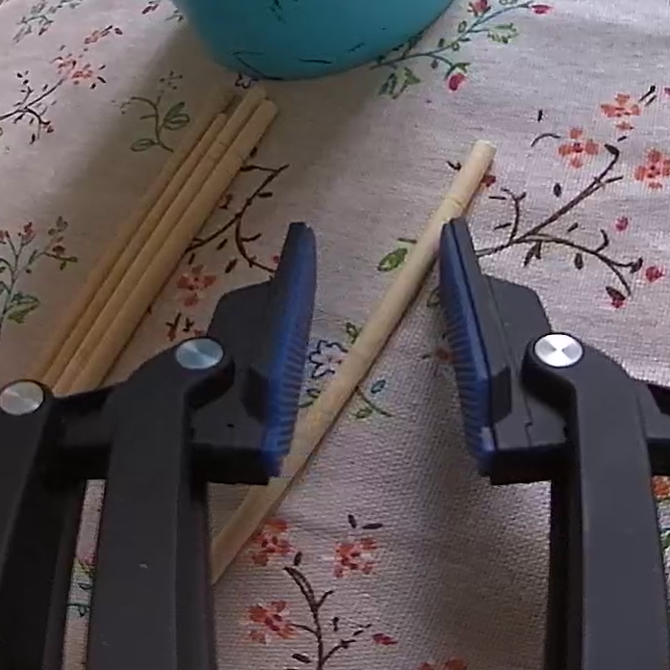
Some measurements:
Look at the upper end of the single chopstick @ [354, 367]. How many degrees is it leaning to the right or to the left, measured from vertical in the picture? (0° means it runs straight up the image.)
Right by 33 deg.
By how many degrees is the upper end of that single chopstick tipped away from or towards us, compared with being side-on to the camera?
Away by 4 deg.
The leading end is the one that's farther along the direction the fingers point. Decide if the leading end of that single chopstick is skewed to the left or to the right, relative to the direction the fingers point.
Right.
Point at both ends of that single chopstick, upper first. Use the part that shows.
[489, 141] and [207, 579]
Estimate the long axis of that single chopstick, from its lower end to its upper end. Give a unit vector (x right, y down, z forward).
x=0.53, y=-0.84, z=0.09
